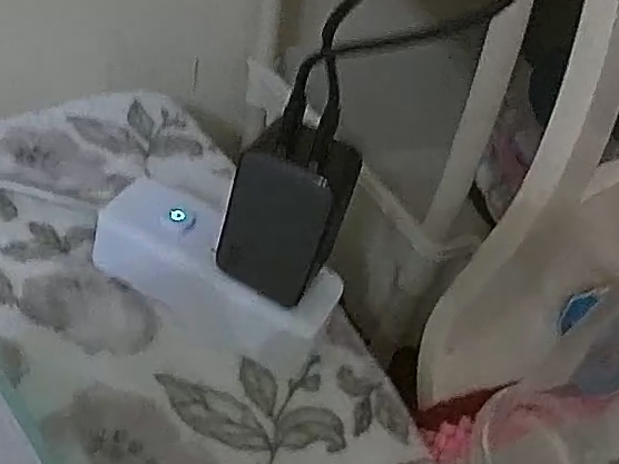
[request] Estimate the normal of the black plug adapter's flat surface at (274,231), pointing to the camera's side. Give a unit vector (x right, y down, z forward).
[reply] x=-0.31, y=0.52, z=-0.79
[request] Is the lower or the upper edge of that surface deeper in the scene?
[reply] The lower edge.
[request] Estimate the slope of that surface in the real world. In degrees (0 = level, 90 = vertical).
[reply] 89°.
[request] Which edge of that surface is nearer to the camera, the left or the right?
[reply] The right edge.
